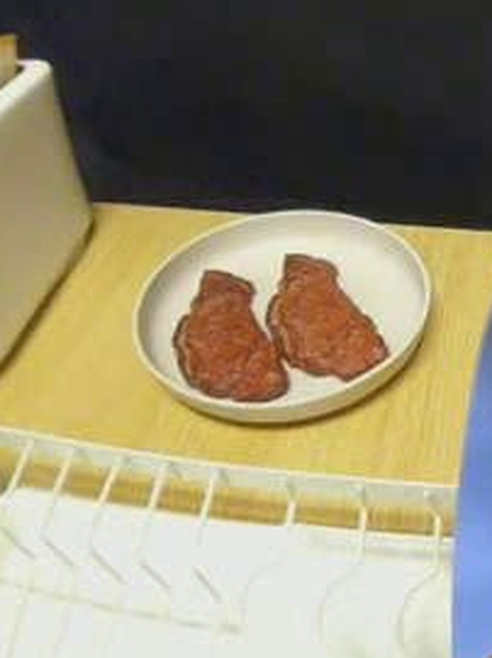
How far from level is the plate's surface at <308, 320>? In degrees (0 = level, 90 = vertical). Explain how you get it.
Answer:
Normal (right, down, forward): [-0.16, -0.72, -0.68]
Up: [-0.17, -0.77, -0.61]
Result: 5°
